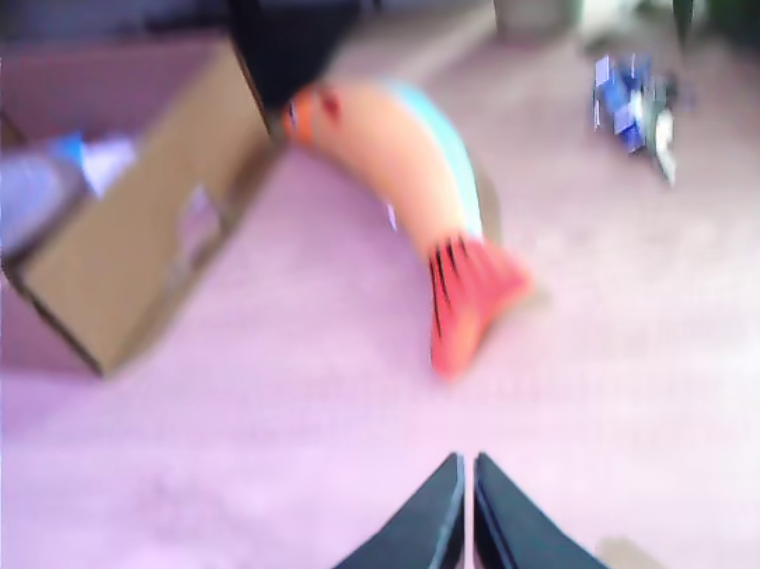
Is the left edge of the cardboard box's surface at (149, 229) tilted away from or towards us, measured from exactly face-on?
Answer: towards
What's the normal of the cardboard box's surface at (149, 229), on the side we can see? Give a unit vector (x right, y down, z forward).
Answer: [0.93, 0.03, -0.36]
